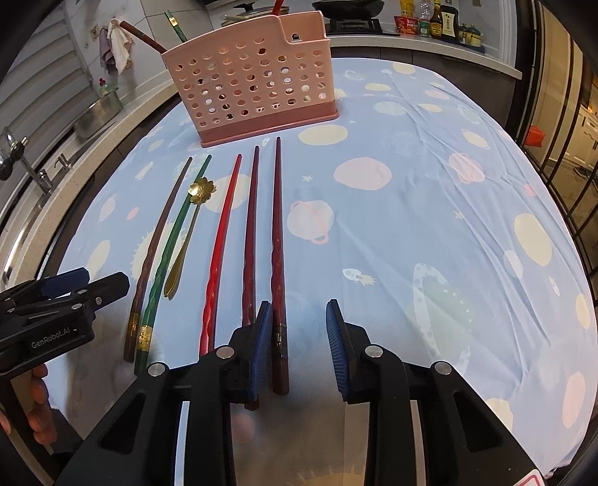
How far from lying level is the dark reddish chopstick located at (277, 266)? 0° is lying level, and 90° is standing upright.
0°

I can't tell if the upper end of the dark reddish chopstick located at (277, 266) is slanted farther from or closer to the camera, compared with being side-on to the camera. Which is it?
farther

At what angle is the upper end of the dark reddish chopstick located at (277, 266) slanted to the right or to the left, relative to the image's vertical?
left by 1°

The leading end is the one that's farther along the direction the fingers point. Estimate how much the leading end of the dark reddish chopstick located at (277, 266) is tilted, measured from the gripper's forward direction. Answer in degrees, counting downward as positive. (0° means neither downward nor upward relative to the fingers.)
-42

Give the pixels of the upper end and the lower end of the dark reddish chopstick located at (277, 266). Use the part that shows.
(278, 137) and (282, 395)

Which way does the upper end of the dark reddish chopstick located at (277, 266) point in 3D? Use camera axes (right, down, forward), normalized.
(-0.06, -0.82, 0.57)

